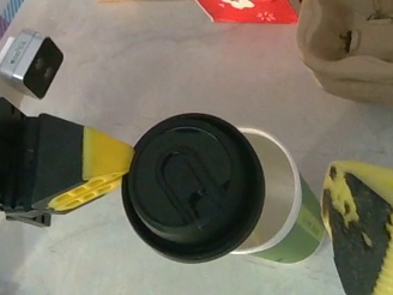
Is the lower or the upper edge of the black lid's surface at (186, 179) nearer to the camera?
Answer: the lower edge
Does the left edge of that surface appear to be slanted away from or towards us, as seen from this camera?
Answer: away from us
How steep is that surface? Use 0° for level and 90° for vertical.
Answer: 9°
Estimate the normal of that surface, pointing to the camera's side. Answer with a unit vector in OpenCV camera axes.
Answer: [-0.32, -0.32, -0.89]
